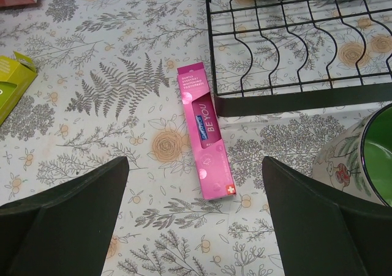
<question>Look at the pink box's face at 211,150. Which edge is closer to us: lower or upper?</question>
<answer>lower</answer>
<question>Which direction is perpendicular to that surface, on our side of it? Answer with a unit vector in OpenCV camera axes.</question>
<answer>[-0.12, -0.27, -0.96]</answer>
